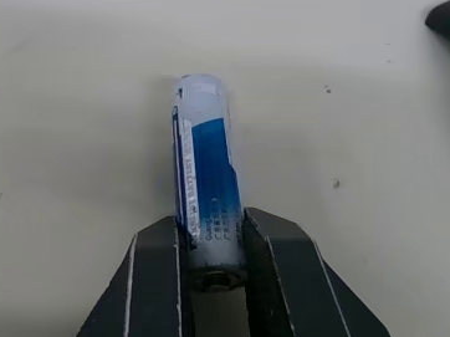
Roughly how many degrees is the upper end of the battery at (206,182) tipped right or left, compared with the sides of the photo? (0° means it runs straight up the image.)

left by 6°

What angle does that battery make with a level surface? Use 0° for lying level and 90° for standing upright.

4°

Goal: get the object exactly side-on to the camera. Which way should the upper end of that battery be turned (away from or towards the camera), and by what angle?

turn it towards the camera by 38°

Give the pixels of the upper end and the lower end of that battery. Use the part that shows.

(195,74) and (217,290)

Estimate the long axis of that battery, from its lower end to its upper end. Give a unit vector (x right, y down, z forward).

[-0.11, -0.79, 0.61]

